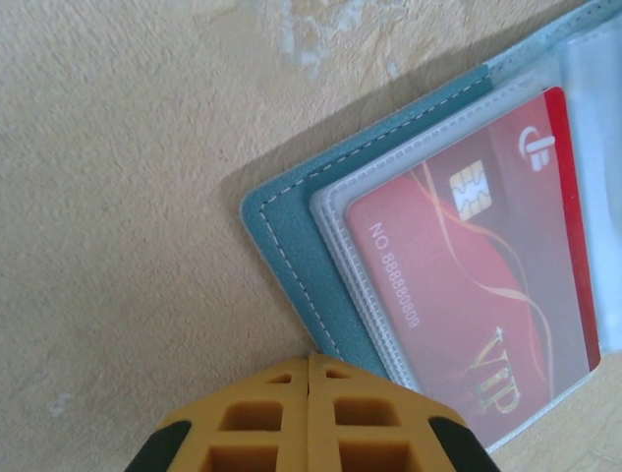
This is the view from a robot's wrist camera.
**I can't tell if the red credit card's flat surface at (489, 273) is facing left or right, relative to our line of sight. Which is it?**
right

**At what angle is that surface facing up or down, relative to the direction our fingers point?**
8 degrees up

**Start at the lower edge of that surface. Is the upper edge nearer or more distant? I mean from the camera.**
nearer

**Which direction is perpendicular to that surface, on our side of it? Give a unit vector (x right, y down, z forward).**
[0.32, 0.30, -0.90]

